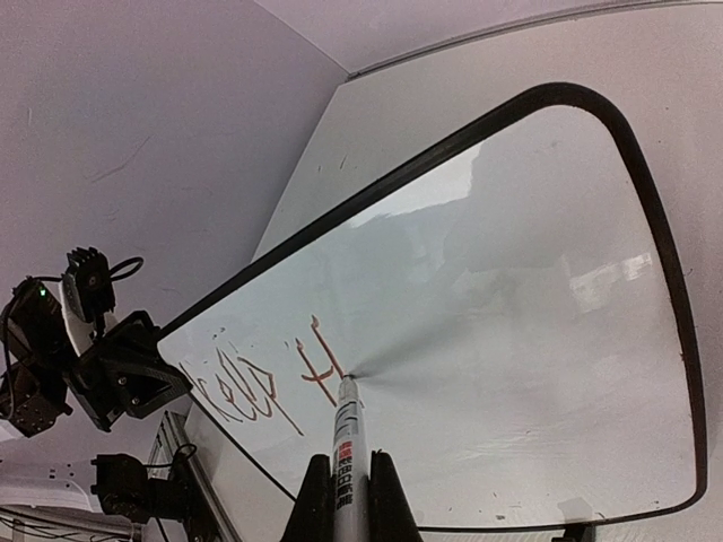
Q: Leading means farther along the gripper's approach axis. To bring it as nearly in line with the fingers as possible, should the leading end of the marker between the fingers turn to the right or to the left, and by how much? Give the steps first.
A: Ends: upper (x=348, y=376); lower (x=351, y=541)
Axis, lower to upper (right, down, forward): x=-0.03, y=-0.03, z=1.00
Fingers: x=-0.02, y=-0.44, z=0.90
Result: turn it to the right by 1 degree
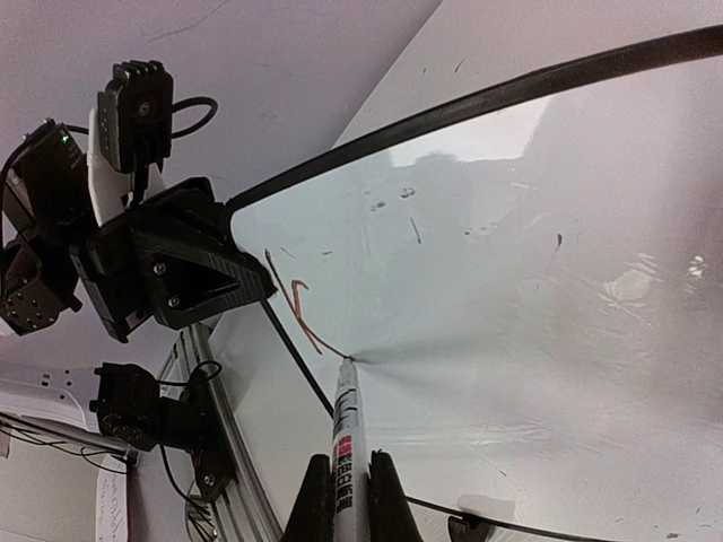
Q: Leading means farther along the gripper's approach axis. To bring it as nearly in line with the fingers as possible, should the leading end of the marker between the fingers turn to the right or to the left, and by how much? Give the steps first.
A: Ends: upper (x=348, y=359); lower (x=351, y=541)
Axis, lower to upper (right, down, forward): x=-0.04, y=-0.21, z=0.98
Fingers: x=-0.02, y=-0.44, z=0.90
Result: turn it to the right by 1 degree
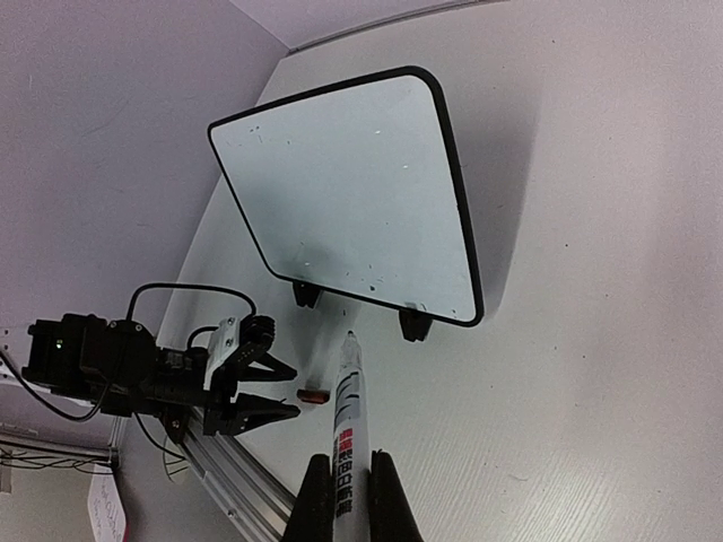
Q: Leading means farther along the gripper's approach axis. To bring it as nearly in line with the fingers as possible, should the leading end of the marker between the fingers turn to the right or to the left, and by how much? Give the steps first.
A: Ends: upper (x=351, y=332); lower (x=350, y=541)
Axis, lower to upper (right, down, forward): x=-0.02, y=-0.32, z=0.95
Fingers: x=-0.02, y=-0.44, z=0.90
Result: 0 degrees
